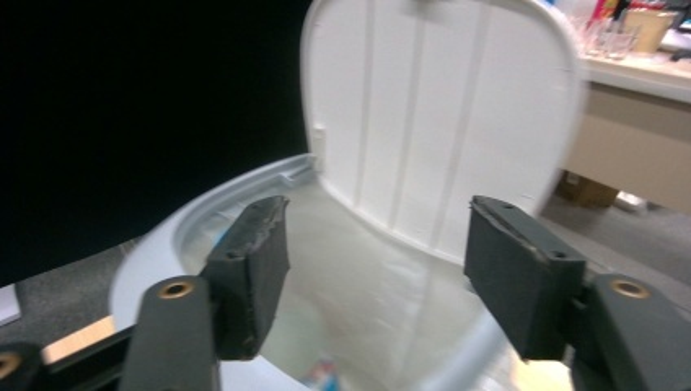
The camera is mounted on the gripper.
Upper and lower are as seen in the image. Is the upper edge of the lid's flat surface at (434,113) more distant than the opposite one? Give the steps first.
Normal (right, down, forward): x=-0.68, y=0.41, z=-0.61
Result: No
